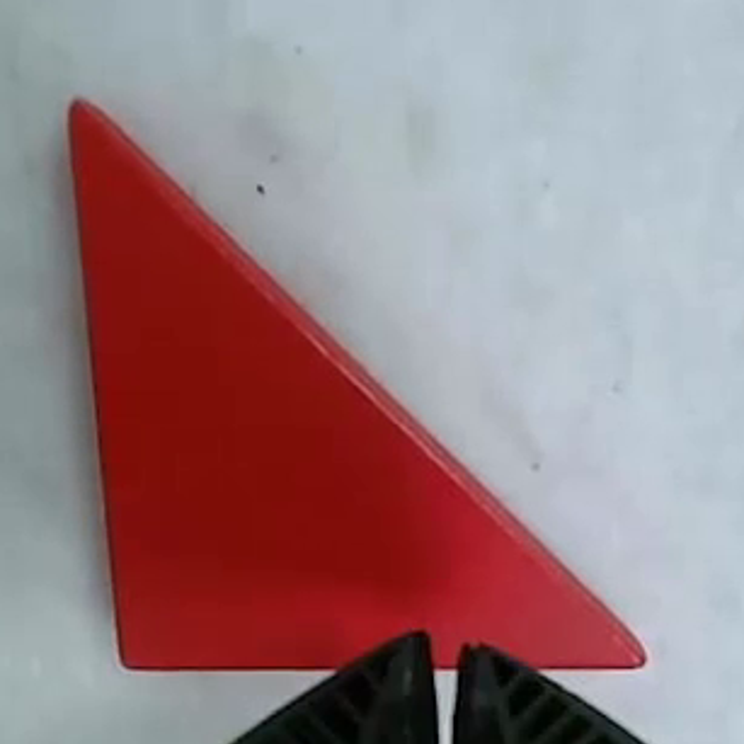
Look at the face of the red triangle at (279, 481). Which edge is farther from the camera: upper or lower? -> The lower edge.
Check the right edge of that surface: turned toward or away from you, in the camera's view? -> Toward.
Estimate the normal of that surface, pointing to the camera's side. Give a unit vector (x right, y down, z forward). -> x=-0.14, y=0.15, z=-0.98
